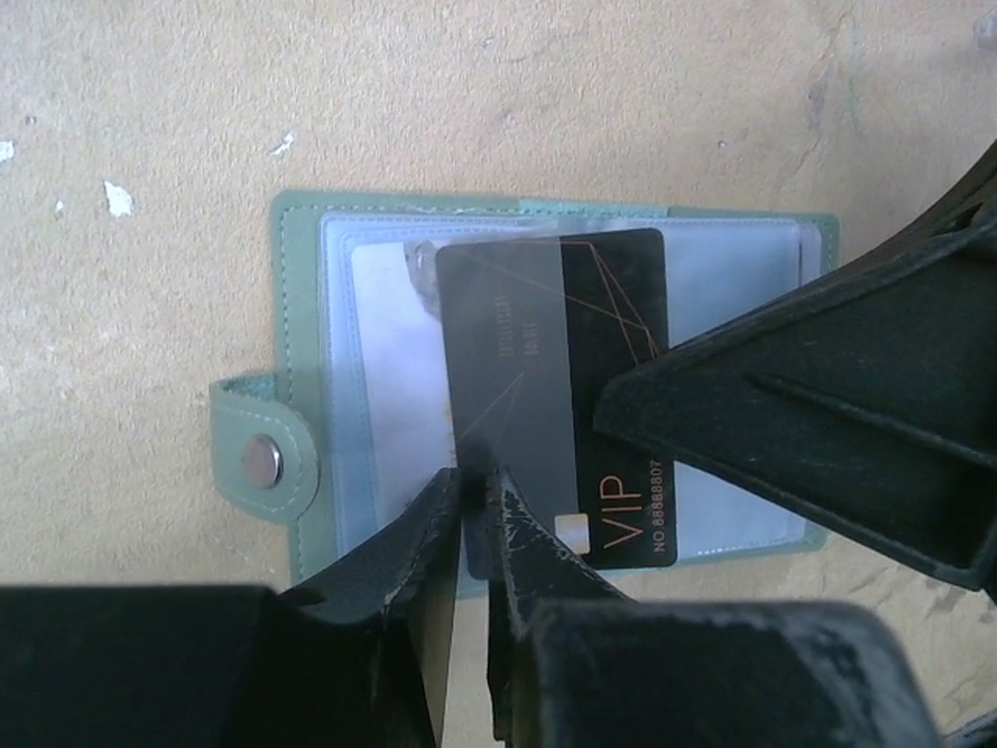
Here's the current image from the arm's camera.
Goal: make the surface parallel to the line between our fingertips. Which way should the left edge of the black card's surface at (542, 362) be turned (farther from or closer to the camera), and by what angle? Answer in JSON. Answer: {"turn": "farther", "degrees": 3}
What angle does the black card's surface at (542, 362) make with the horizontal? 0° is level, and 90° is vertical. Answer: 13 degrees.
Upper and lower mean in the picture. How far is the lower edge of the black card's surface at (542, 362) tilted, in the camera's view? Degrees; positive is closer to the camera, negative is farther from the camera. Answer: -5
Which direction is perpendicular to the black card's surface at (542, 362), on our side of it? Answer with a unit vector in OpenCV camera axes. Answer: [0.06, 0.11, -0.99]
